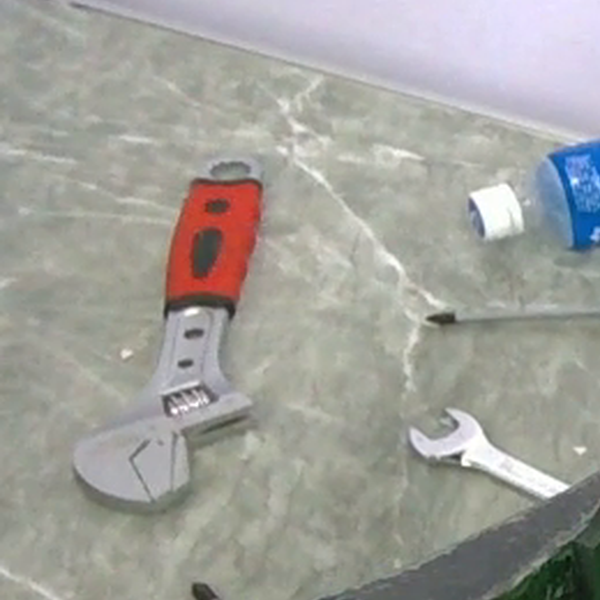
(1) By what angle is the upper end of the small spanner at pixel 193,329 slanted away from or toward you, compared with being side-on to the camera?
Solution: away by 45 degrees
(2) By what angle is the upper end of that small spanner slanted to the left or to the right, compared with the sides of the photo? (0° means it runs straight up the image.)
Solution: right by 15 degrees
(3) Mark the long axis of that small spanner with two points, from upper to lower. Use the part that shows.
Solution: 240,156 and 143,512
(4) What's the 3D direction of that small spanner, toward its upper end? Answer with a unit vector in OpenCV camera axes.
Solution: (0.10, -0.69, 0.71)
